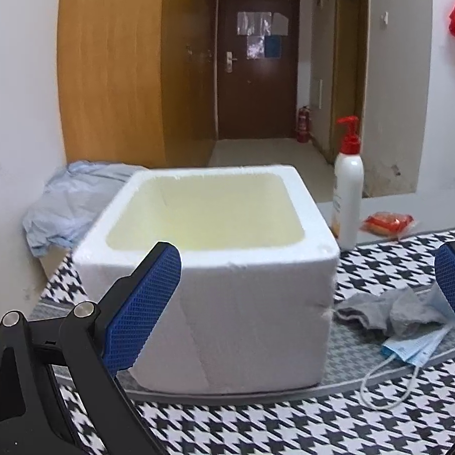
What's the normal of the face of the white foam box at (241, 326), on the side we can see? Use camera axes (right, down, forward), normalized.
[0.00, 0.51, -0.86]
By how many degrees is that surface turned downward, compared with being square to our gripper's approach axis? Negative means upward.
2
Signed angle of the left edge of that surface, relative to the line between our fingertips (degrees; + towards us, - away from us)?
13
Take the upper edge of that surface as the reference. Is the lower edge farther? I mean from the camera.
Yes
